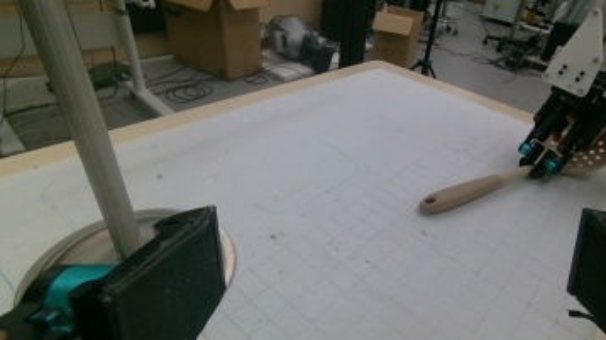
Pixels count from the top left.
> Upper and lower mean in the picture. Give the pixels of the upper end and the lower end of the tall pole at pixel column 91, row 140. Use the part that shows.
column 41, row 0 and column 131, row 255
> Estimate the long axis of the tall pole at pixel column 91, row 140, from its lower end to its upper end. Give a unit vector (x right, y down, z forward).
[0.02, -0.86, -0.51]
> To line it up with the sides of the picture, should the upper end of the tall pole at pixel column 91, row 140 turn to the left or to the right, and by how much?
turn it 19° to the right
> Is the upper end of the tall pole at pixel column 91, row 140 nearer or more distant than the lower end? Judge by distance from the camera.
nearer
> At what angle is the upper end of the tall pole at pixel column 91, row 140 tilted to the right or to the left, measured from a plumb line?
0°
